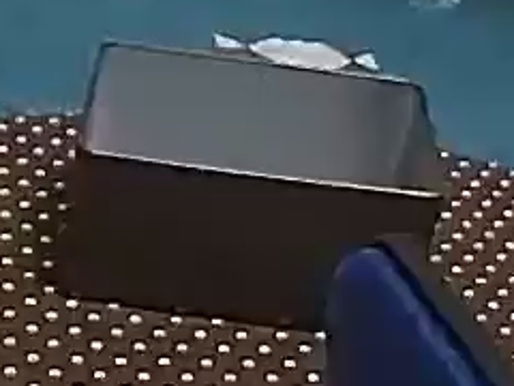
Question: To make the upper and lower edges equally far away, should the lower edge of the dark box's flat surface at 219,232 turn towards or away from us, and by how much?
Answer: Turn it towards us by 34 deg

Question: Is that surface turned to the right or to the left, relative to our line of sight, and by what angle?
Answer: Left by 2 deg

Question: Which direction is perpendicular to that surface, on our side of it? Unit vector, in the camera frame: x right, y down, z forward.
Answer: (0.00, 0.53, -0.85)

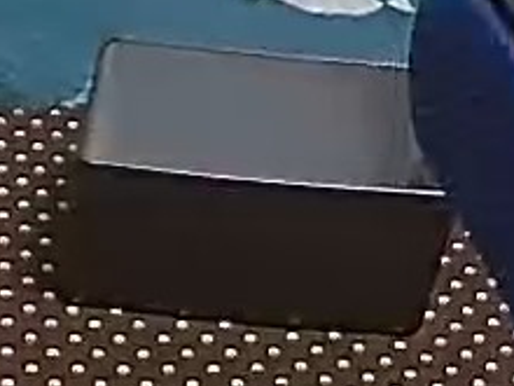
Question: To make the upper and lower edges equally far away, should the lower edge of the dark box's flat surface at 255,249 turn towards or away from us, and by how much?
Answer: Turn it towards us by 37 deg

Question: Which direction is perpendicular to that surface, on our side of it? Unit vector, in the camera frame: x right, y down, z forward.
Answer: (0.00, 0.58, -0.82)

